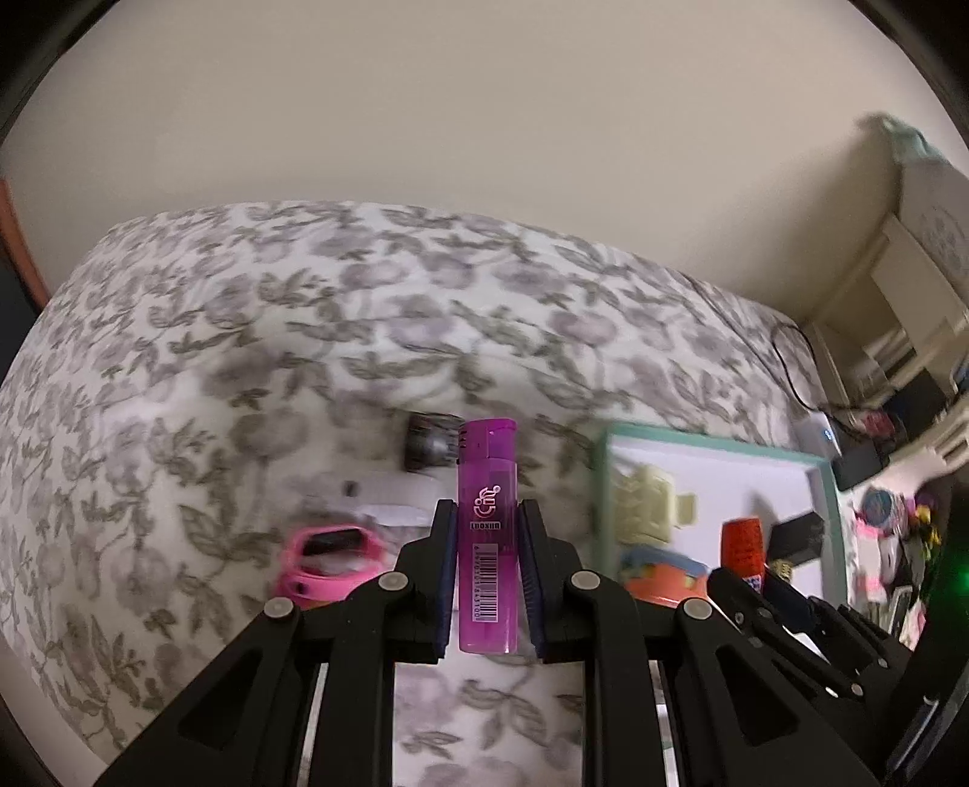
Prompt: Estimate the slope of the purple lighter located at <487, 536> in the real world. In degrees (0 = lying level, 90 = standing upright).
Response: 11 degrees

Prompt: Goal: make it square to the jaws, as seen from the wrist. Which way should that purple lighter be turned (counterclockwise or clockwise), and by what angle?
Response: turn it 1 degree clockwise

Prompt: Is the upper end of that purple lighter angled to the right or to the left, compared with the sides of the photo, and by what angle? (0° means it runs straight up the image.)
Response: 0 degrees

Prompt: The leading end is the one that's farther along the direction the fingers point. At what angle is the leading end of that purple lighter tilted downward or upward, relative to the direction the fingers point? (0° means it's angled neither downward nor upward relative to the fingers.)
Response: 57 degrees upward

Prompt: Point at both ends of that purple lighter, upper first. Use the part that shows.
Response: <486, 418> and <488, 653>

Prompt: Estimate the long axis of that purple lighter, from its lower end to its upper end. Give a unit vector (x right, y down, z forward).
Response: x=-0.01, y=-0.93, z=0.37

